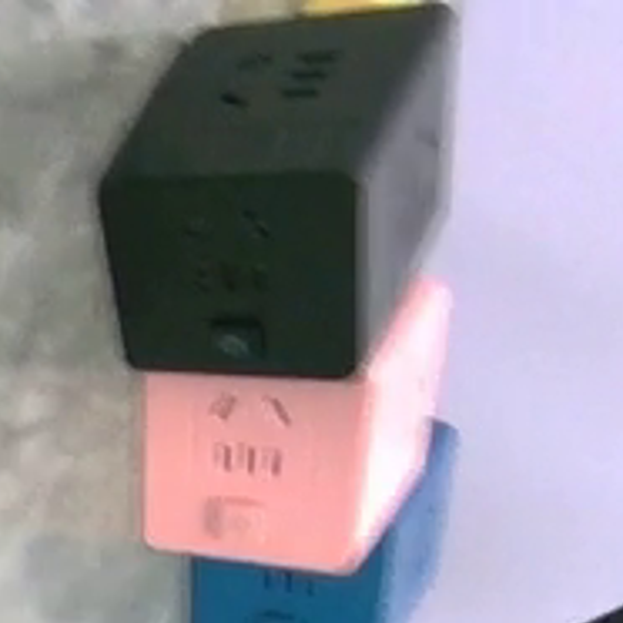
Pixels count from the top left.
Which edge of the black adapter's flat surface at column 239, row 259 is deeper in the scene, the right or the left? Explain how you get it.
Normal (right, down, forward): [-0.27, 0.60, -0.75]
Result: The left edge

